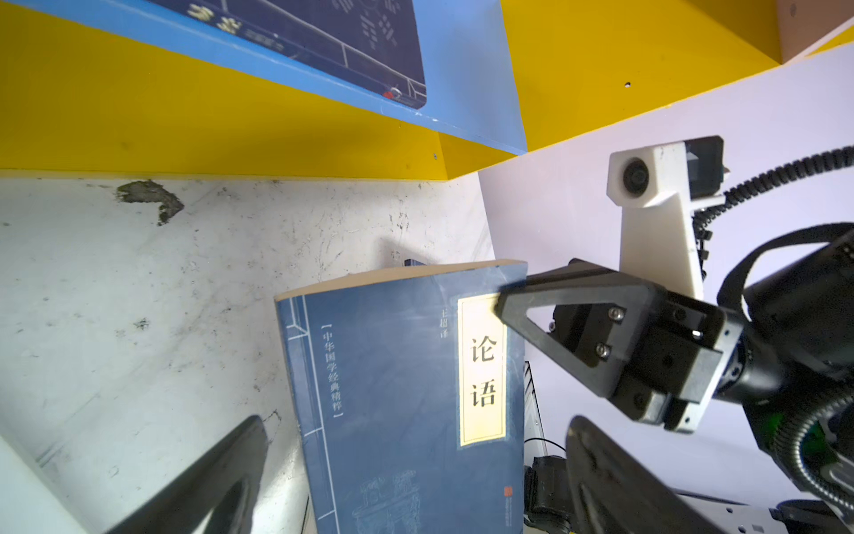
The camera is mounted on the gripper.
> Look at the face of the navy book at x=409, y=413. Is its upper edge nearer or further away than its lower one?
Nearer
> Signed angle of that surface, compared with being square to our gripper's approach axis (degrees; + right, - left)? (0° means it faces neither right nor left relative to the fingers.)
16
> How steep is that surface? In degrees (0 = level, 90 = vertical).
44°
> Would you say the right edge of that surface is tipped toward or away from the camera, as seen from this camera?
Away
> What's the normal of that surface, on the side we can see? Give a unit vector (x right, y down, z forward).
(0.30, 0.20, -0.93)
